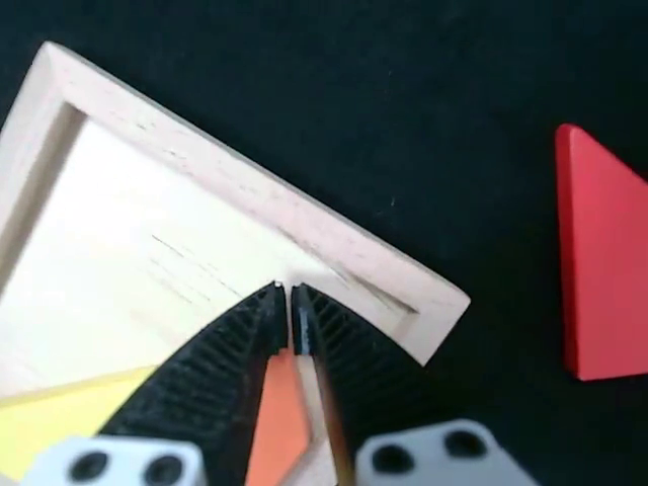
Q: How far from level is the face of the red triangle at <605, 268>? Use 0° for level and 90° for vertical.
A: 2°
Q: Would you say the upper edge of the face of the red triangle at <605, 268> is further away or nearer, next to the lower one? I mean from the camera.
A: nearer
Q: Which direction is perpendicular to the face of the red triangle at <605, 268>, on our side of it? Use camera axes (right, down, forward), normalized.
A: (0.03, 0.19, -0.98)
